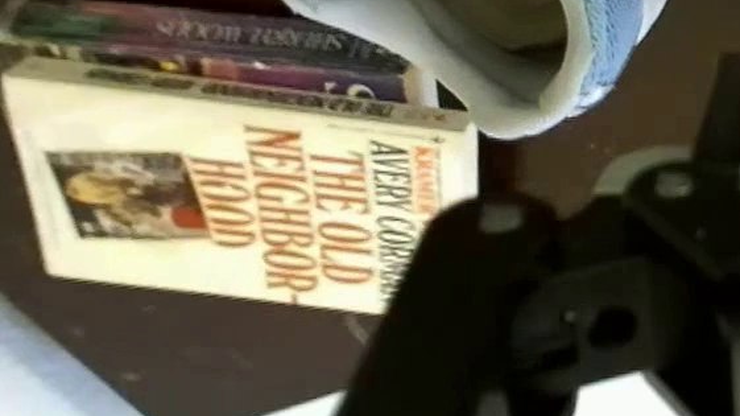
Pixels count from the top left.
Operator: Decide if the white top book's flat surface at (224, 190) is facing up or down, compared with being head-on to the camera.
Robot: Down
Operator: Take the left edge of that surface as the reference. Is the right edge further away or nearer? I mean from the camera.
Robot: Nearer
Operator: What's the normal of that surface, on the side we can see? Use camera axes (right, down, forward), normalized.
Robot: (-0.35, 0.64, -0.68)
